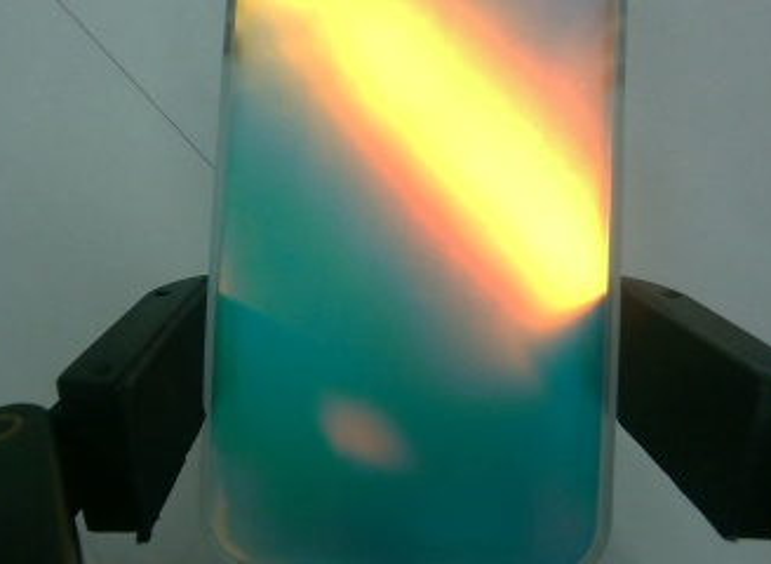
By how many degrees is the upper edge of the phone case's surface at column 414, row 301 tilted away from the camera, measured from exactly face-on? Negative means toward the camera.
0
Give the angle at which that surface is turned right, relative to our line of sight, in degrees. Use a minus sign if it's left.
5
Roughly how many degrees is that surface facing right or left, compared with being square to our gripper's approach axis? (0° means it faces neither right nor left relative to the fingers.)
left by 2°
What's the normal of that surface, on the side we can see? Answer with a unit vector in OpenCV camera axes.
[0.03, -0.04, -1.00]
